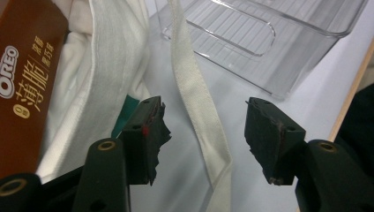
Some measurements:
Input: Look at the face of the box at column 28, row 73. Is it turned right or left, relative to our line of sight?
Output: Right
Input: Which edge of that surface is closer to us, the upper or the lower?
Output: The lower edge
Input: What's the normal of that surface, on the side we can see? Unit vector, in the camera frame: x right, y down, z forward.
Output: x=0.98, y=-0.21, z=-0.05
